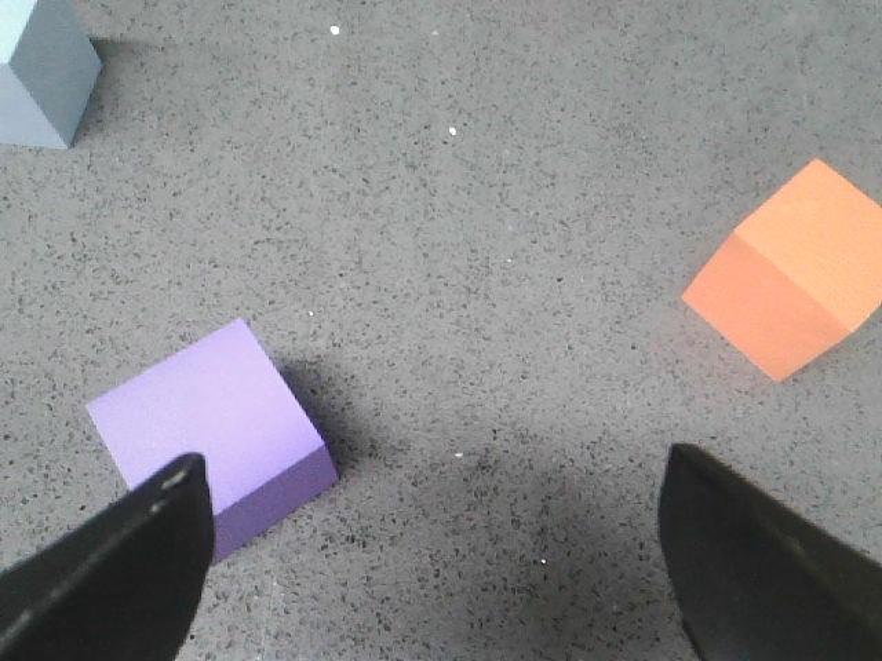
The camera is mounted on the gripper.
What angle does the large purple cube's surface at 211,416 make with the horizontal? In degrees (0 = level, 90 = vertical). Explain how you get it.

Normal (right, down, forward): x=0.06, y=-0.39, z=-0.92
Up: x=0.06, y=-0.40, z=-0.91
Result: 1 degree

